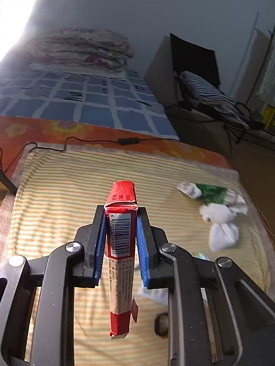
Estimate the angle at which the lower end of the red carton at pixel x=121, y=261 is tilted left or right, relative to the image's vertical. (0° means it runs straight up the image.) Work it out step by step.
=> Ends: lower x=120, y=338; upper x=122, y=180
Result: left by 1°
